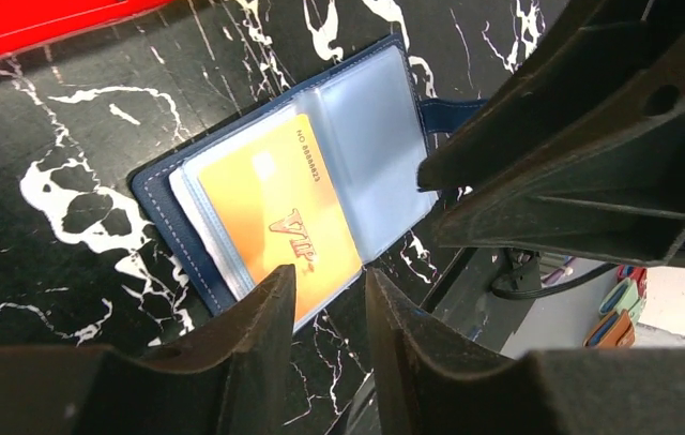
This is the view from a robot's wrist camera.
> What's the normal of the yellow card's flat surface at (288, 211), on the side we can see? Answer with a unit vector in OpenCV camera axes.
[0.64, 0.16, -0.75]
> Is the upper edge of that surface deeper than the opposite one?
No
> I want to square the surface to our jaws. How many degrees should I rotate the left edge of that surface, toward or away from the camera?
Turn it 39 deg away from the camera
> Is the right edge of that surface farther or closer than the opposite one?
Farther
